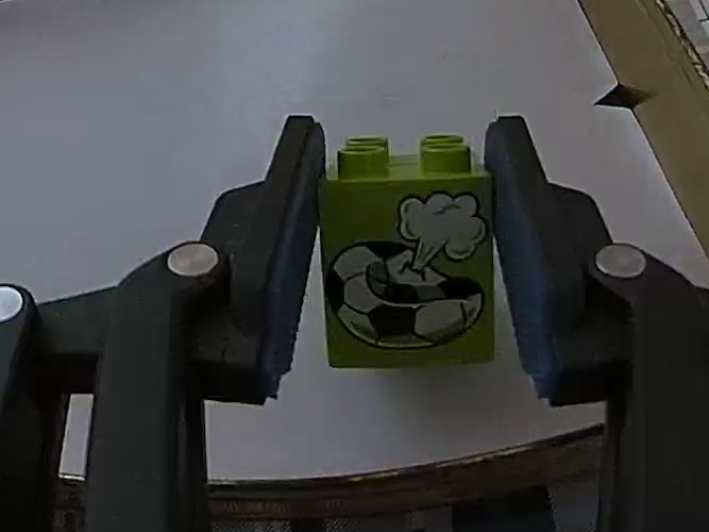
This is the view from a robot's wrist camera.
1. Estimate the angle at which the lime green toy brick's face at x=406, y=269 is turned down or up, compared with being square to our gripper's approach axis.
Up by 15 degrees
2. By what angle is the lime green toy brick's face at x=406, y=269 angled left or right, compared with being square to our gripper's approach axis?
Left by 2 degrees
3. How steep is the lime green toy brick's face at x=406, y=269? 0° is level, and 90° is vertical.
52 degrees
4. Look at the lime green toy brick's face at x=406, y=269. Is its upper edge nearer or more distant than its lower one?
Nearer
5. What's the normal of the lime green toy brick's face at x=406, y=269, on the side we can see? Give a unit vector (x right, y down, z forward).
[-0.10, 0.43, -0.90]
